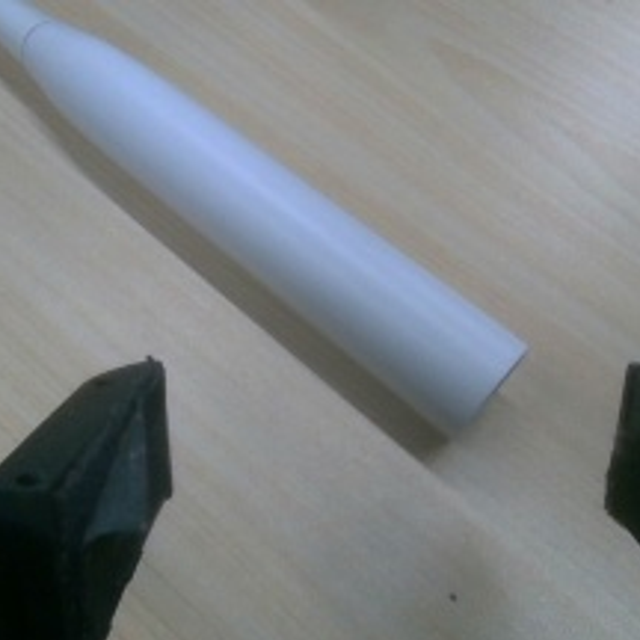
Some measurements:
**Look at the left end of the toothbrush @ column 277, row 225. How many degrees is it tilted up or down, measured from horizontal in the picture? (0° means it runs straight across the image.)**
38 degrees up

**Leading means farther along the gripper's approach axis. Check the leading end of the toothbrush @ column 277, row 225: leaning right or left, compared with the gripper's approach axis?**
Left

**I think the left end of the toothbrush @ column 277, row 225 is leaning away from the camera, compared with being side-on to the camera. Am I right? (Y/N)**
Y

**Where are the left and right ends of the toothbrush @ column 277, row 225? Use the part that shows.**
column 23, row 31 and column 494, row 393

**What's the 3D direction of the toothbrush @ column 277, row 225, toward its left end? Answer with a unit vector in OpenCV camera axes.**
[-0.75, -0.60, 0.29]

